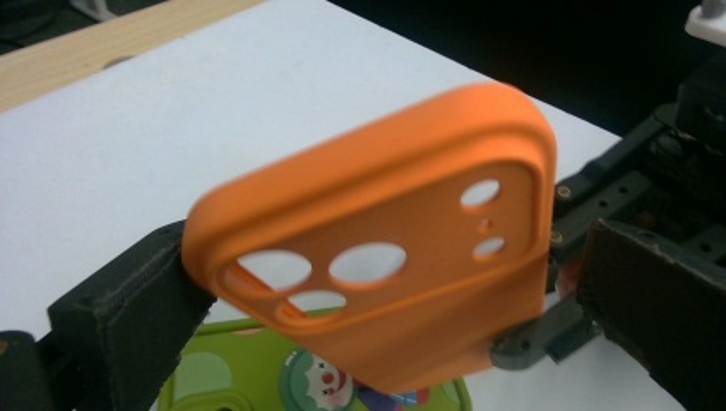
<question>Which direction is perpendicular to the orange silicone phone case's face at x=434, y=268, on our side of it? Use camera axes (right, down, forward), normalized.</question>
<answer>(0.20, 0.73, -0.65)</answer>
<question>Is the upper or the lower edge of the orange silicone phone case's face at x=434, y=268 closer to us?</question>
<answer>The upper edge.</answer>
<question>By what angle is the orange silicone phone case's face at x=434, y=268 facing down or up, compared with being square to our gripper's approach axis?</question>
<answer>31° down.</answer>
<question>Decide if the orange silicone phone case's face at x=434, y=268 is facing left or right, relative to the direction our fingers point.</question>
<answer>Right.</answer>
